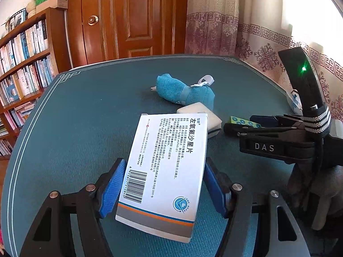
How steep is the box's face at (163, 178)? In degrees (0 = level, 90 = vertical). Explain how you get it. Normal (right, down, forward): [-0.26, -0.45, -0.86]
Up: [0.07, -0.70, -0.71]
Result: 25°
